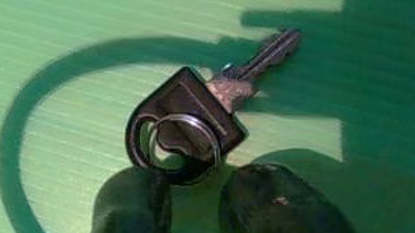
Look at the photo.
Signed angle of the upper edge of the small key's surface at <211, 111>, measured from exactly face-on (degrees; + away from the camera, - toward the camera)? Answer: 1
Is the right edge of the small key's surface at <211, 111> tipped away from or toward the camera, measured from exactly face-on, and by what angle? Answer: 8° toward
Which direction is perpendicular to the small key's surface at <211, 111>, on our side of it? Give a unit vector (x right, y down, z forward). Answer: x=-0.14, y=-0.02, z=-0.99
